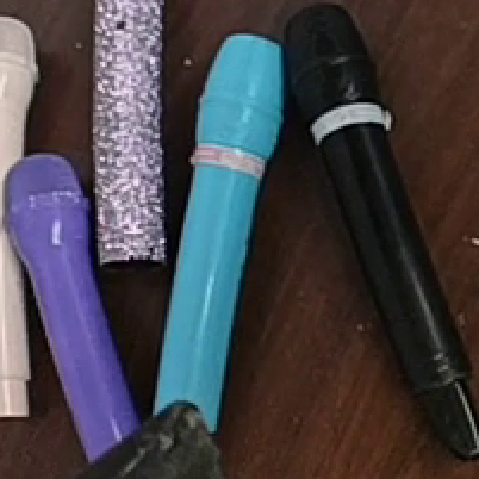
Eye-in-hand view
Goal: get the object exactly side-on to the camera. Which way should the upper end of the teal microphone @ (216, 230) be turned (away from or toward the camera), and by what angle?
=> turn it 5 degrees toward the camera
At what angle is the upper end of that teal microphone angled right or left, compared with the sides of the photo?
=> 10 degrees right
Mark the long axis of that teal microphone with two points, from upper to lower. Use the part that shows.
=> (256, 37) and (187, 426)
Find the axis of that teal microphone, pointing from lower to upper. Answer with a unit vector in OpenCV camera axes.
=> [0.19, -0.98, 0.08]
